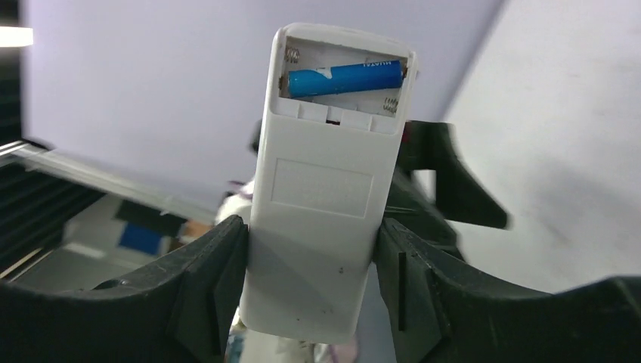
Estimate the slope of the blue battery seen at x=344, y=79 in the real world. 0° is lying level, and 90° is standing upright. 62 deg
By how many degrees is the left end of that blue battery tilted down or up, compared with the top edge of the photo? Down by 7 deg
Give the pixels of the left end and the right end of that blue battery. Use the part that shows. x=287, y=86 and x=403, y=72
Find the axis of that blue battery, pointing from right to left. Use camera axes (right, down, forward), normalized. [-0.99, 0.13, -0.03]
